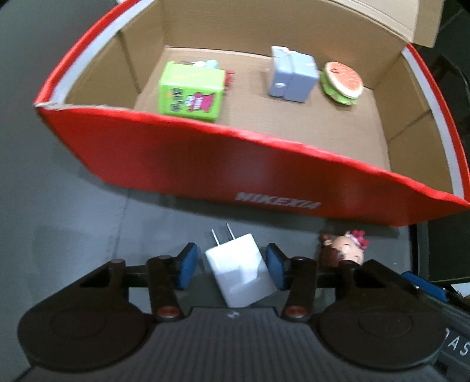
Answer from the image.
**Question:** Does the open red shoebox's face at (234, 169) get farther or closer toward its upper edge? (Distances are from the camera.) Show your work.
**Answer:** Normal (right, down, forward): x=-0.15, y=0.94, z=-0.32
Result: Closer

